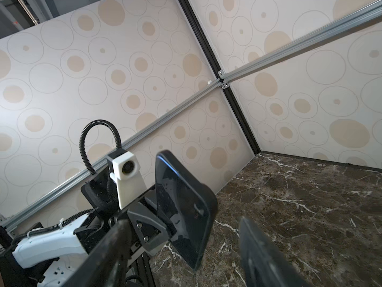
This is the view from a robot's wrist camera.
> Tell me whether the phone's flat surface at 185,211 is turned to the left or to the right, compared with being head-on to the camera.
to the left
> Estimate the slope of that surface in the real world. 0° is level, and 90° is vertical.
80°
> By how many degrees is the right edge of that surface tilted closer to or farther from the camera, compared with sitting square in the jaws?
closer to the camera by 46°
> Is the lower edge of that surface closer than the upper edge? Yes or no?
no
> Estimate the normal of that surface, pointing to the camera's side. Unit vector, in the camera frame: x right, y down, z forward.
x=-0.70, y=0.41, z=-0.58
